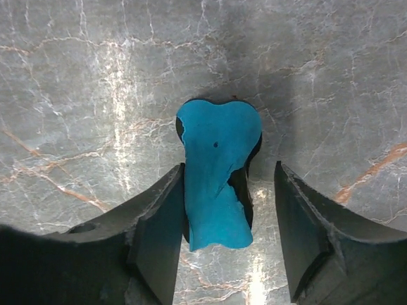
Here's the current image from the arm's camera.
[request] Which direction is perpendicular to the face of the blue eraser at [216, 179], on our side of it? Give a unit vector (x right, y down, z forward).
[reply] x=-0.06, y=0.01, z=-1.00
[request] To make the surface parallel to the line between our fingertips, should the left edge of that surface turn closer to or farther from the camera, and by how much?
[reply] Turn it farther from the camera by 3°
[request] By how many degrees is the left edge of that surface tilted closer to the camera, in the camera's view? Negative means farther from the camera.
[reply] -1
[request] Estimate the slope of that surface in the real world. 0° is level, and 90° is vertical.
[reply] 19°
